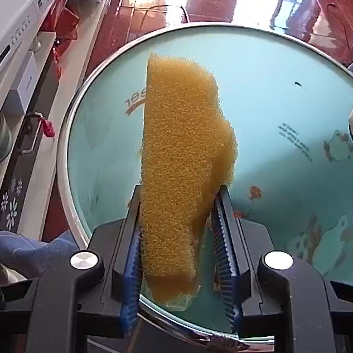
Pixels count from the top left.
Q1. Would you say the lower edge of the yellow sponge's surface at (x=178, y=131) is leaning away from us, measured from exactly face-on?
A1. no

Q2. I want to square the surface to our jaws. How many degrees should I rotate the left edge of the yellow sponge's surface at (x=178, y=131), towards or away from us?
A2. turn it away from us by 3 degrees

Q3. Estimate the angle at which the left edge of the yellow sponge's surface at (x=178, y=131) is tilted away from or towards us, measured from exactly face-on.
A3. towards by 4 degrees

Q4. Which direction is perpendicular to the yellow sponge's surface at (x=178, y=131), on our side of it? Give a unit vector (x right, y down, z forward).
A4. [0.05, -0.38, -0.92]

